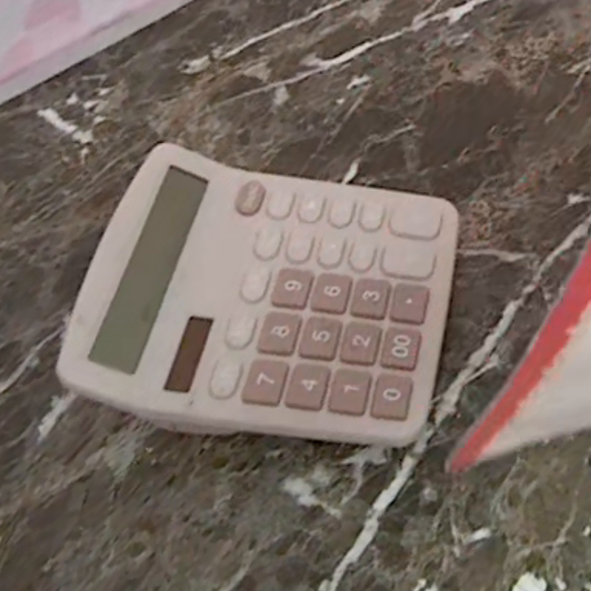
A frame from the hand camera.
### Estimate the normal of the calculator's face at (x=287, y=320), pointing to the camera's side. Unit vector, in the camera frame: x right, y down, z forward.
(-0.07, -0.57, -0.82)

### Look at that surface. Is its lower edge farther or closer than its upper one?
Closer.

